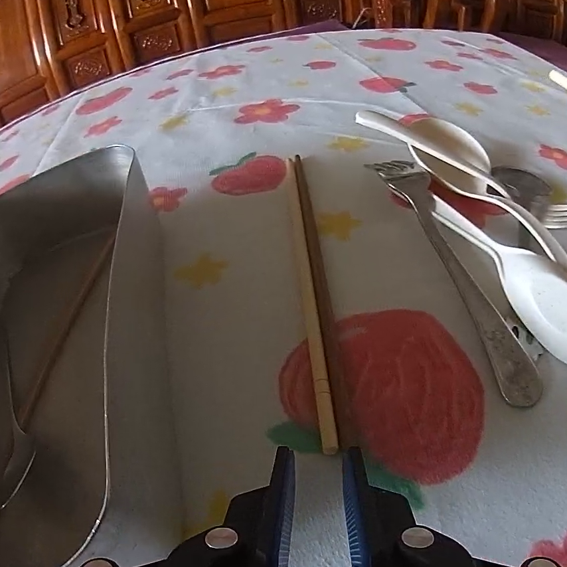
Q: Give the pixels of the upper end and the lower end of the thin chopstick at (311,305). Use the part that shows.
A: (292,156) and (330,454)
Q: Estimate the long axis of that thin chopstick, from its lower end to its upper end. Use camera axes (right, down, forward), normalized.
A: [-0.05, -0.71, 0.70]
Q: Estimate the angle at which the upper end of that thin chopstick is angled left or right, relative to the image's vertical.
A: left by 7 deg
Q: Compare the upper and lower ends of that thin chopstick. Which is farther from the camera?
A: upper
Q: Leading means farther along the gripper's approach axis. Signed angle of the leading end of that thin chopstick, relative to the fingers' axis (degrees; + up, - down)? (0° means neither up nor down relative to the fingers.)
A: 41
